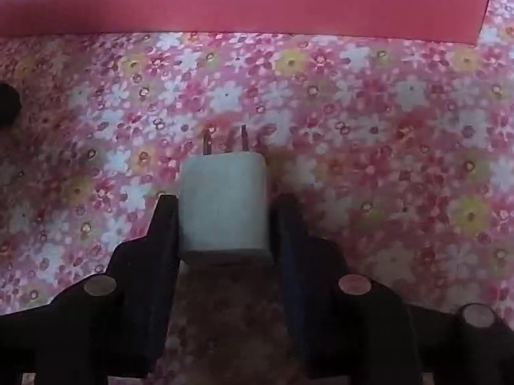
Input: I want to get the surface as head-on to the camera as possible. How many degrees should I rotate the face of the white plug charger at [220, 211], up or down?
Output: Turn it 19° down
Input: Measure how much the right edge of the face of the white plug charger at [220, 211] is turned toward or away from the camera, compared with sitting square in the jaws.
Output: 8° toward
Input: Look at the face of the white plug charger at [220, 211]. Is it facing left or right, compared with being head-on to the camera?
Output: Left
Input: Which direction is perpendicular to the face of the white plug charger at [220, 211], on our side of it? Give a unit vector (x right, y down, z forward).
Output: (-0.07, -0.36, -0.93)
